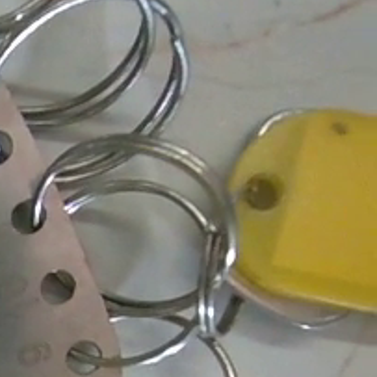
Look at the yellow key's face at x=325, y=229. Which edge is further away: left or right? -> the right edge
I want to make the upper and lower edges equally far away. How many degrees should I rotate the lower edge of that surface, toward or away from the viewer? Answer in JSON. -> {"turn": "away", "degrees": 6}
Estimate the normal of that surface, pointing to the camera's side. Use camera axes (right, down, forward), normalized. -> [0.36, -0.15, -0.92]
